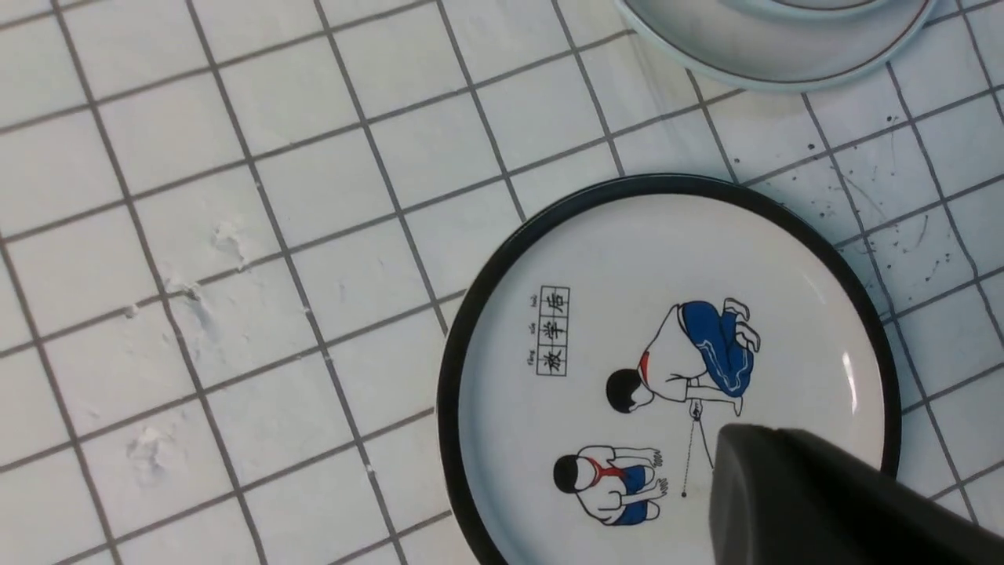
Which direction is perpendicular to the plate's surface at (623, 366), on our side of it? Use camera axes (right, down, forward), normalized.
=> (0.15, -0.07, -0.99)
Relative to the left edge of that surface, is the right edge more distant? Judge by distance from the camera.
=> yes
